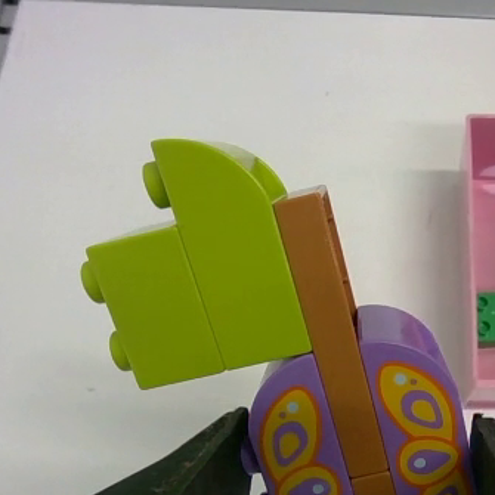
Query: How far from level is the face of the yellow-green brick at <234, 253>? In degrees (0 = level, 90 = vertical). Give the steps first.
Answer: Normal (right, down, forward): x=-0.20, y=0.14, z=-0.97
Up: x=-0.24, y=-0.43, z=-0.87
Result: 34 degrees.
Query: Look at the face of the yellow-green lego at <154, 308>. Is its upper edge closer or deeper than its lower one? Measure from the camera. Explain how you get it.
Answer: Normal (right, down, forward): x=-0.21, y=0.17, z=-0.96
Result: Closer.
